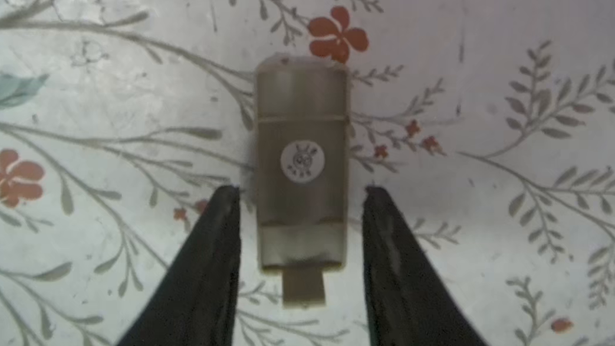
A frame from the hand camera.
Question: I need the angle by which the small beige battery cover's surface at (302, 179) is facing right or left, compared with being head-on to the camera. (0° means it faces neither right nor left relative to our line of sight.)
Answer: Right by 8°

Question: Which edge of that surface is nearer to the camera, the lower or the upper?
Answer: Upper

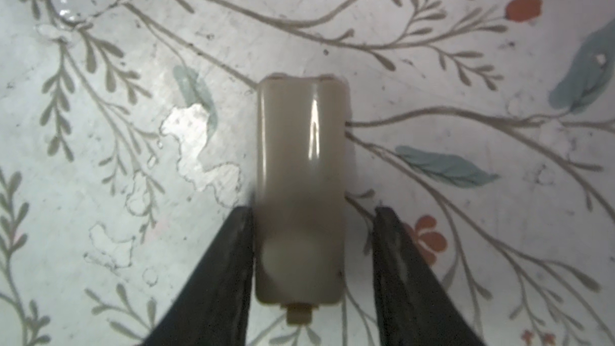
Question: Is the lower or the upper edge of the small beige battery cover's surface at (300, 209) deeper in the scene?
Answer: Lower

